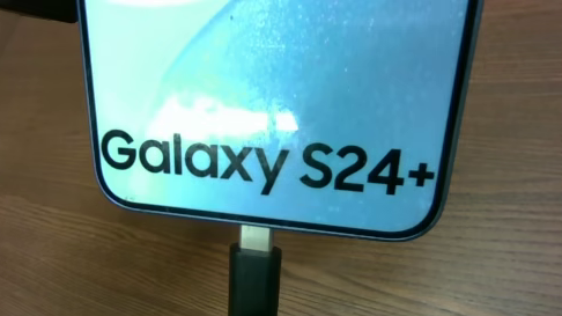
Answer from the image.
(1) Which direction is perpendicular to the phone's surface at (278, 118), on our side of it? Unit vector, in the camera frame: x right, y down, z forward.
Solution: (-0.12, 0.13, -0.98)
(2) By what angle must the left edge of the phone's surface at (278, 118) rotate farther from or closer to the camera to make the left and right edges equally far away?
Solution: turn it 7 degrees closer to the camera
